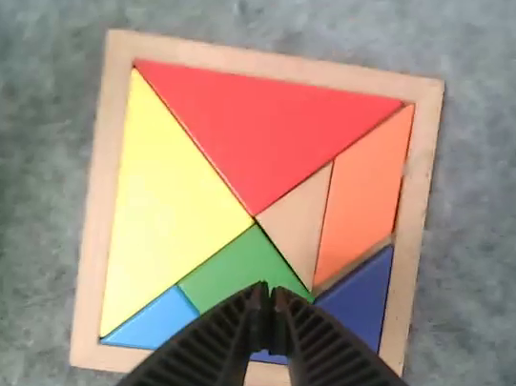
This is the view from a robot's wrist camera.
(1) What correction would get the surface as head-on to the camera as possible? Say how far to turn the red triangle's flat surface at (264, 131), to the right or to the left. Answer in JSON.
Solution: {"turn": "right", "degrees": 2}
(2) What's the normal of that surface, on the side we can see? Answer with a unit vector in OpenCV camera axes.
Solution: (-0.05, -0.05, -1.00)
